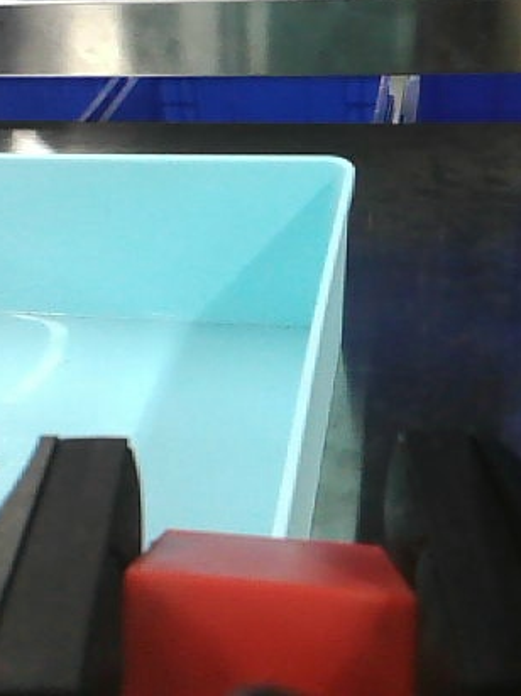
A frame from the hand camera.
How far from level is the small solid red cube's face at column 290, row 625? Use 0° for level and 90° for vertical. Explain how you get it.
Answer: Normal (right, down, forward): (-0.10, -0.02, -0.99)
Up: (-0.08, -0.75, -0.66)
Result: 47 deg
